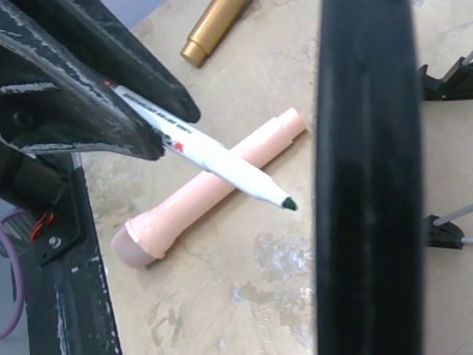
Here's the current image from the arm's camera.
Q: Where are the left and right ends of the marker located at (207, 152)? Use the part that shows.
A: (104, 83) and (294, 211)
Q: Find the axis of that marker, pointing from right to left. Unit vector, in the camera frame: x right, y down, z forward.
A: x=-0.74, y=-0.49, z=0.47
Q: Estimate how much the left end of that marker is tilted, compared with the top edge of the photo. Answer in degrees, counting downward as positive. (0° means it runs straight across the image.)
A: -34
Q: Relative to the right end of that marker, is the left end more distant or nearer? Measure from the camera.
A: More distant.
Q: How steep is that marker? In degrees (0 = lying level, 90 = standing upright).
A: 23 degrees.
